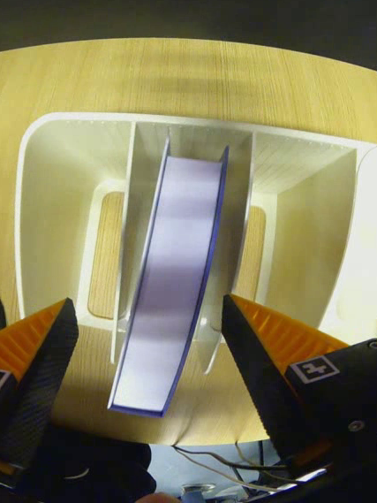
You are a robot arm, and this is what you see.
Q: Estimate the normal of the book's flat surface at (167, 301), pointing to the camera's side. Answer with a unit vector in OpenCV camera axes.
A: (0.05, 0.06, -1.00)
